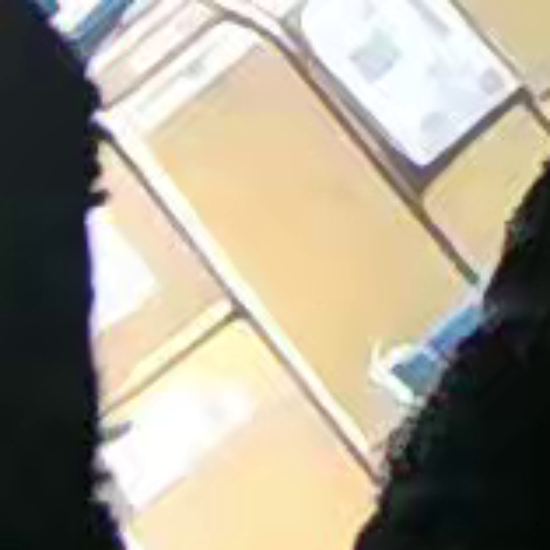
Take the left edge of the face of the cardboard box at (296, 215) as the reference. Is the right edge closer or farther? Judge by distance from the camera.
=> Closer.
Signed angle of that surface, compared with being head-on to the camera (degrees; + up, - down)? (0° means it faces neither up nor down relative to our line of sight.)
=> 17
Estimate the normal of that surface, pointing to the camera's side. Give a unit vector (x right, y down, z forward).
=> [-0.41, -0.24, -0.88]
